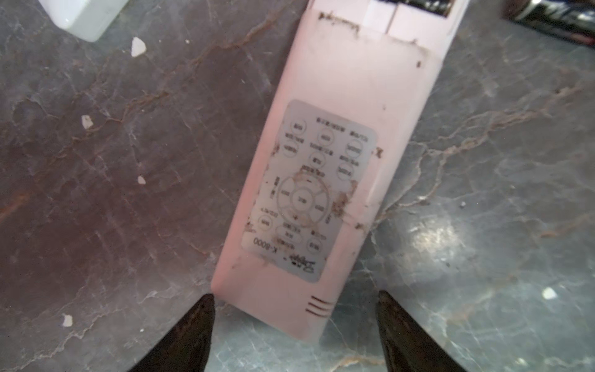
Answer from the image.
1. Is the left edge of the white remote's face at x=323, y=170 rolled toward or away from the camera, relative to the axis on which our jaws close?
away from the camera
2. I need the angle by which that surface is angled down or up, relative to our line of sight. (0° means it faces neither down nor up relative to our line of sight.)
down by 1 deg
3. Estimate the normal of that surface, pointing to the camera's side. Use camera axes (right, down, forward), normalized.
[-0.14, 0.08, -0.99]
